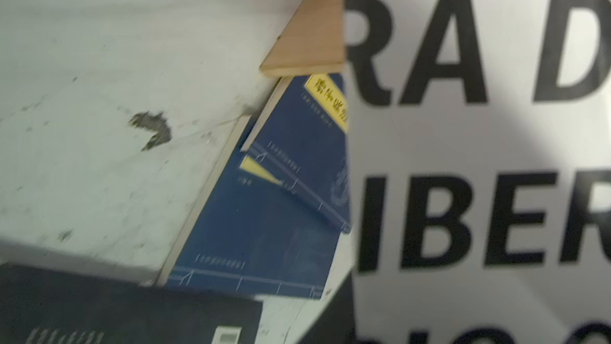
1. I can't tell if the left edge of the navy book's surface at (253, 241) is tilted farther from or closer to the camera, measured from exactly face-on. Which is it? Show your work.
Normal (right, down, forward): (0.70, 0.10, -0.71)
Result: Closer to the camera
